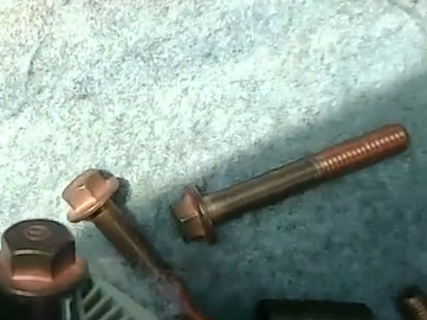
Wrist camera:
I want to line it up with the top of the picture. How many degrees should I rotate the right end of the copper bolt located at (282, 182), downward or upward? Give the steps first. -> Ends: right (407, 134); left (175, 223)
Result: Turn it 21° downward
